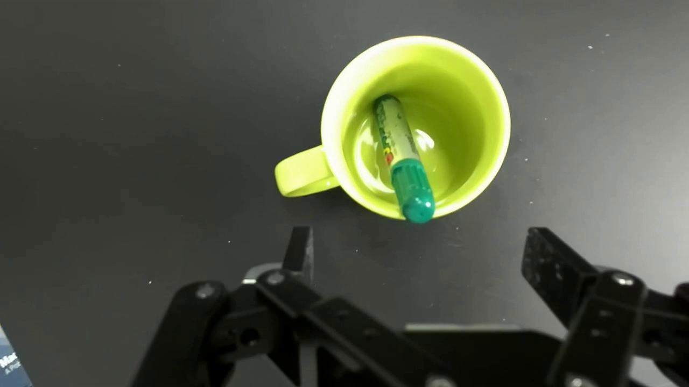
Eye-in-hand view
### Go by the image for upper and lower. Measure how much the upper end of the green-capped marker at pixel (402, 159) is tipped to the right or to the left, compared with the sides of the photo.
18 degrees to the left

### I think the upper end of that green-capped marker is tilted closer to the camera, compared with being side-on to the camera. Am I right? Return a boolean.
False

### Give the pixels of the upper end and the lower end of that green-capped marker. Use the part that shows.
(381, 96) and (423, 222)

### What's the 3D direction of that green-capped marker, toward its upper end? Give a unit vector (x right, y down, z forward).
[-0.06, -0.60, 0.80]

